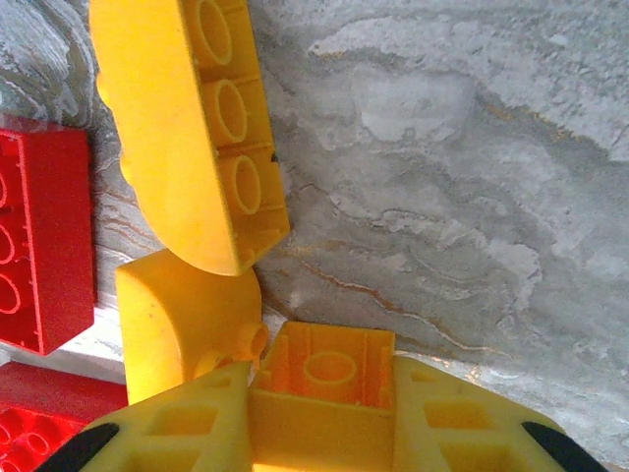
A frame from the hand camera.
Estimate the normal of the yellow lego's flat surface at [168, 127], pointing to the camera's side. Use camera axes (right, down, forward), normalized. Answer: (-0.24, 0.29, -0.93)
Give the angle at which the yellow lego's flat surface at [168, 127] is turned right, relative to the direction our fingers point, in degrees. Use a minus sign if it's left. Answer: -14
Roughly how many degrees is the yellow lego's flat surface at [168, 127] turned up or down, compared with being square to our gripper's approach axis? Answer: Up by 8°.
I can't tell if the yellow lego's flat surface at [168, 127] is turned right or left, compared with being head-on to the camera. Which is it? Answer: Left.
